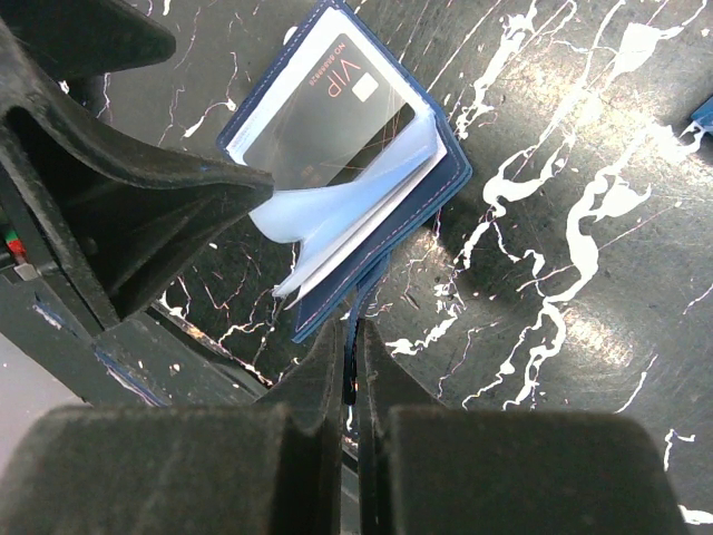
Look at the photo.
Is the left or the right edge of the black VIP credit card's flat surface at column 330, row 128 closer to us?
The right edge
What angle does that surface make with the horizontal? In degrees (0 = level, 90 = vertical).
2 degrees
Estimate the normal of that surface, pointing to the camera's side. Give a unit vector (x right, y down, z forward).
[-0.33, 0.26, -0.91]
